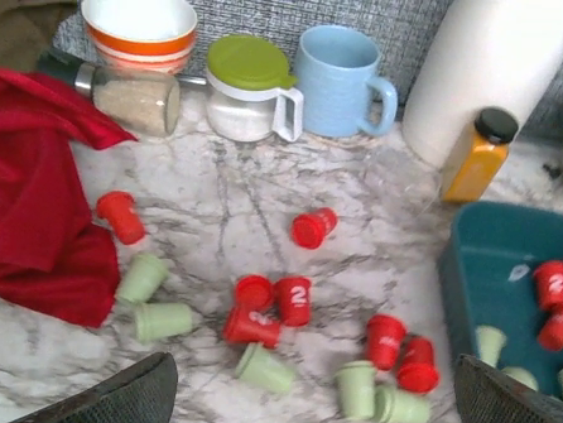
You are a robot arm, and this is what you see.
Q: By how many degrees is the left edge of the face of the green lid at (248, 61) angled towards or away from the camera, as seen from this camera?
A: towards by 9°
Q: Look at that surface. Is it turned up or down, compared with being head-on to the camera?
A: up
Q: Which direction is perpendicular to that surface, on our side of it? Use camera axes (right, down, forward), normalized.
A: x=0.13, y=-0.63, z=-0.77
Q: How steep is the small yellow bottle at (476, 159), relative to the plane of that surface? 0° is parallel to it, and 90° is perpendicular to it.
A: 82°
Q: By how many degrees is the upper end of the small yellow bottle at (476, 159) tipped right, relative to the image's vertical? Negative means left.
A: 30
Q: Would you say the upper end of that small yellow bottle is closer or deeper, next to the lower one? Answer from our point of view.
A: closer
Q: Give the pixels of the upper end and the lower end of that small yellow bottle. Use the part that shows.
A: (505, 111) and (450, 204)
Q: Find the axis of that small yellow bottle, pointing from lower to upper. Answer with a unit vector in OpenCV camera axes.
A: x=0.18, y=-0.72, z=-0.68
